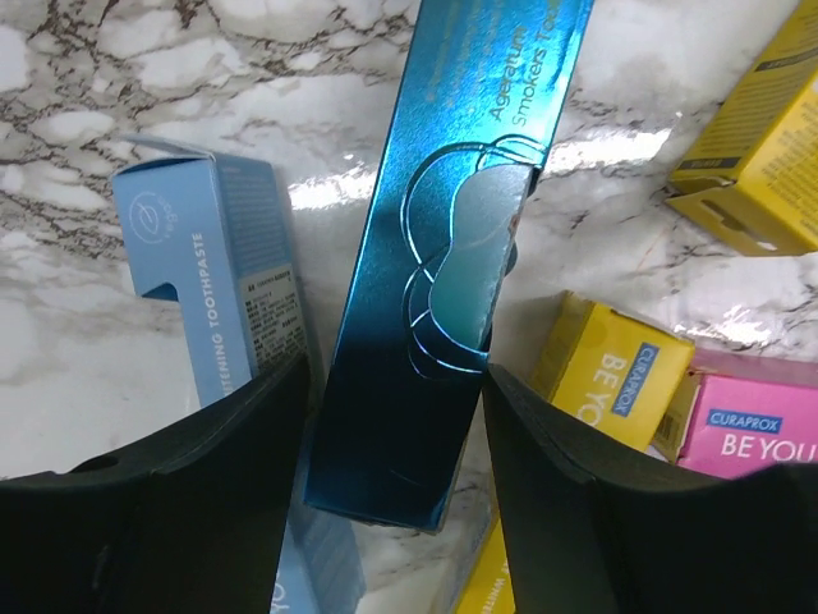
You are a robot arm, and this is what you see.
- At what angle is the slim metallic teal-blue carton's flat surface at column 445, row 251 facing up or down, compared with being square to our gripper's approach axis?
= 41° up
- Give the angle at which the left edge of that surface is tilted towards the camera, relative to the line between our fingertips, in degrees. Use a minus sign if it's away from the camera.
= -1
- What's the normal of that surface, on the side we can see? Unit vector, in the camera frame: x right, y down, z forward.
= x=-0.02, y=0.14, z=-0.99
